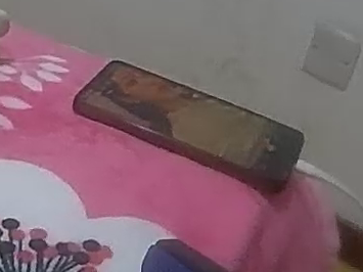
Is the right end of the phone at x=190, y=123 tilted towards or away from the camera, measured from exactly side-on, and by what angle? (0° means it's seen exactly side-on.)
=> towards by 9 deg
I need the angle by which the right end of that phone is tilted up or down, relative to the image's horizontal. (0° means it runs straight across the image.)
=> down by 23 deg
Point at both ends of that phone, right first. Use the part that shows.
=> x=297, y=169 and x=82, y=77
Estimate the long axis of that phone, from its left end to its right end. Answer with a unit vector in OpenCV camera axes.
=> x=0.91, y=0.39, z=-0.15
